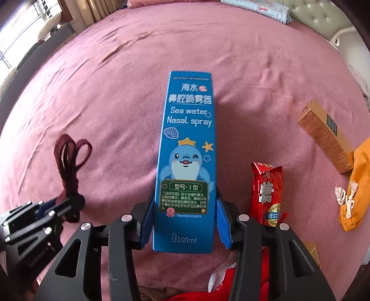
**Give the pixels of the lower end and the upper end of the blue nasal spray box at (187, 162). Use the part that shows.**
(180, 253) and (192, 71)

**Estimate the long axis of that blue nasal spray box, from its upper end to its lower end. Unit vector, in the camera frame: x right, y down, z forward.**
(-0.06, 0.94, -0.34)

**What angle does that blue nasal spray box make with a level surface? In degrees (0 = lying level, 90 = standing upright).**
1°

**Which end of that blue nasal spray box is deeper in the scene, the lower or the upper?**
The upper end

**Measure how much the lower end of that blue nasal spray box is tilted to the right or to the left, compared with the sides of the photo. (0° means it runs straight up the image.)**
4° to the left

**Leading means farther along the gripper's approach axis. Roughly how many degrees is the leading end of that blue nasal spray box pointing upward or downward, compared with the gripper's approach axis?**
58° upward

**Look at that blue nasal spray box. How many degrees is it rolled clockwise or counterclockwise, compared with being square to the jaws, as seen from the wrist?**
4° clockwise

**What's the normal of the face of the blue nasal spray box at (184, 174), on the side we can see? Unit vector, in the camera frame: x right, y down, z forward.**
(0.00, -0.34, -0.94)

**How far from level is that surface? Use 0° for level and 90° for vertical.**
5°

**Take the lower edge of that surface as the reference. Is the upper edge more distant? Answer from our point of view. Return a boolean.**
True

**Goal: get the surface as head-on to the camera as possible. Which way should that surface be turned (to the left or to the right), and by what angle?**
0°

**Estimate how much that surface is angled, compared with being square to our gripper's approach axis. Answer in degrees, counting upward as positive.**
33

